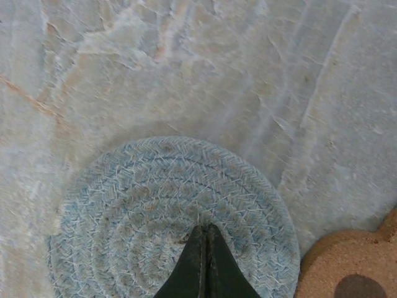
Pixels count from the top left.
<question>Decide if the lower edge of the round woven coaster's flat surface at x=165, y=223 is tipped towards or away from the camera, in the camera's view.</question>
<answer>Away.</answer>
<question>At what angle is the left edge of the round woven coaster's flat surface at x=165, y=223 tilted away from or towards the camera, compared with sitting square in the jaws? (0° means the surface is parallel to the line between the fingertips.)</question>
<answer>4° away.</answer>
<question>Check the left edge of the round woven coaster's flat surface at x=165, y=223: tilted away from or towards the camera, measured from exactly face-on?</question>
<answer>Away.</answer>
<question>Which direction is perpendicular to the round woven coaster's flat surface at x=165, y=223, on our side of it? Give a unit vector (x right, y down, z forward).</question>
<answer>x=-0.09, y=0.14, z=-0.99</answer>
